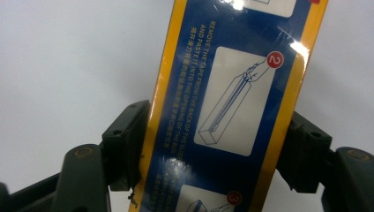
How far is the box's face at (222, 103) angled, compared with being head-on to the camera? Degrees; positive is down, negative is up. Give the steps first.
Normal (right, down, forward): [-0.07, 0.12, -0.99]
Result: 7
